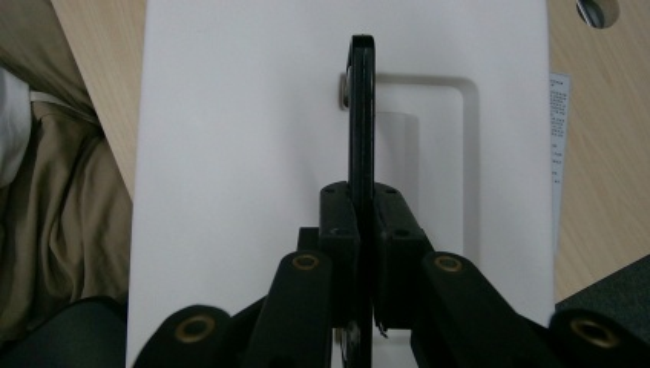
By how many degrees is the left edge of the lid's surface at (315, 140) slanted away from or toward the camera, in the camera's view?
away by 2 degrees

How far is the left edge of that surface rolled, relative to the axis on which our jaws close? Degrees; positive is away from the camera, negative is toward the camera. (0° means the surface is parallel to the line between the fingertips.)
1

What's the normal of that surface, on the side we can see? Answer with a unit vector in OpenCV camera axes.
[-0.01, 0.00, -1.00]

